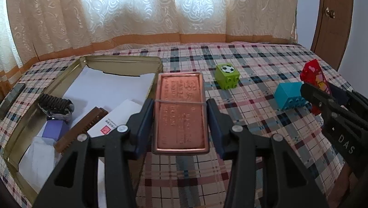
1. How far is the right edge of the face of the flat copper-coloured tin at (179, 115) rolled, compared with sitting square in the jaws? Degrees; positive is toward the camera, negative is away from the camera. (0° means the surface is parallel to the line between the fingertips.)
3
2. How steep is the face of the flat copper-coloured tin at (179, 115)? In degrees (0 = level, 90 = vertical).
18°.
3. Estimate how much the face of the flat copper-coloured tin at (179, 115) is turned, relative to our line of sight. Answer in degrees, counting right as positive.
-2
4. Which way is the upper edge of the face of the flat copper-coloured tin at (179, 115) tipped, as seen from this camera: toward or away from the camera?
Away.
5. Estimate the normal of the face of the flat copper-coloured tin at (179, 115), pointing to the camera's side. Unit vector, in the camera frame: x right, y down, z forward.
x=-0.01, y=-0.42, z=-0.91
